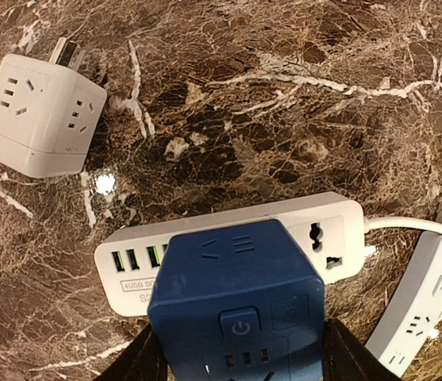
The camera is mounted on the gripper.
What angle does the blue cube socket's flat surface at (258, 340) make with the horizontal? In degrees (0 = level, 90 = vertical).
5°.
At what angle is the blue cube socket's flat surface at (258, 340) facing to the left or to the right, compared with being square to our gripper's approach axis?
To the right by 5°.
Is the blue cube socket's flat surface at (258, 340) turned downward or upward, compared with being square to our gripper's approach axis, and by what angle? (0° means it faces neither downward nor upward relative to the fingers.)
Upward by 12°.
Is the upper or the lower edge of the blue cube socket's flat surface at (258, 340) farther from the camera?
The lower edge.
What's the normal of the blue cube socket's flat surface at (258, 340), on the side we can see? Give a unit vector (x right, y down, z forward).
x=0.01, y=0.20, z=-0.98
